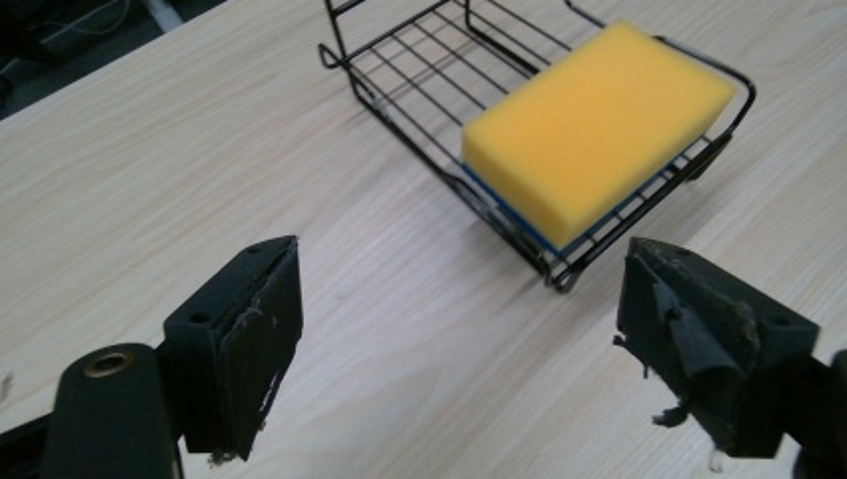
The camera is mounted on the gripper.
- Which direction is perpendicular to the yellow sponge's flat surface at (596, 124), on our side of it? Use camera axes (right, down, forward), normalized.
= [-0.10, -0.43, -0.90]
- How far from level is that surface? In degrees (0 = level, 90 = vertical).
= 2°
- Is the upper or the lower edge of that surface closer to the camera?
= the lower edge
